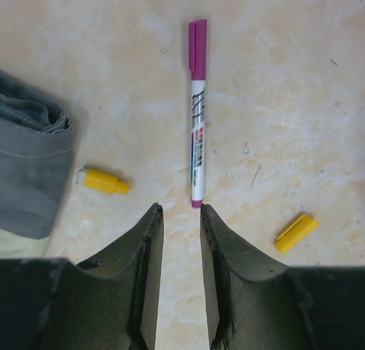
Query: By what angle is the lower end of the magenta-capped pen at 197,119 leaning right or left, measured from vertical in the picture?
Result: 0°
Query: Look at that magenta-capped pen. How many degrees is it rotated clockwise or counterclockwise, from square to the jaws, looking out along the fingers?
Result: 0°
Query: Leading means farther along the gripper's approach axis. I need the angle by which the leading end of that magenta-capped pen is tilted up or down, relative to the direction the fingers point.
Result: up by 56°
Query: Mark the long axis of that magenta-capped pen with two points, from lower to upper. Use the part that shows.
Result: 197,208 and 198,20
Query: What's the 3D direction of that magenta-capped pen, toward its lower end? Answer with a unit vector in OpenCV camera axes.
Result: x=0.01, y=0.96, z=0.27
